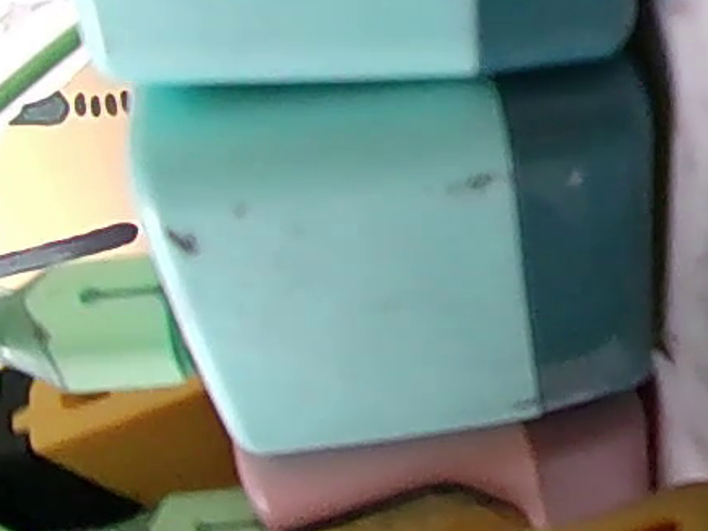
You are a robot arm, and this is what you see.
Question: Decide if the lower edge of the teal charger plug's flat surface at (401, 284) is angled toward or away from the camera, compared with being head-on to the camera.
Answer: away

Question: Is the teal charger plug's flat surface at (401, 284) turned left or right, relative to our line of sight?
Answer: right

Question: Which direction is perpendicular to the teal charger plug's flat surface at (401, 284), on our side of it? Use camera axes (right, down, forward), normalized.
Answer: [0.11, 0.67, -0.73]

